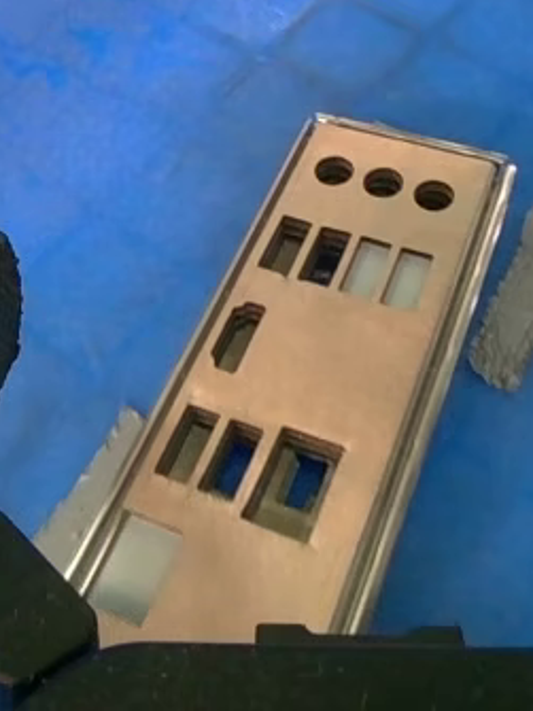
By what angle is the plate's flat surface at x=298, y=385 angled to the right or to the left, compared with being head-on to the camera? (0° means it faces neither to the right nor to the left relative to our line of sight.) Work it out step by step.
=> Normal (right, down, forward): [-0.13, -0.48, -0.86]
Result: 7 degrees left
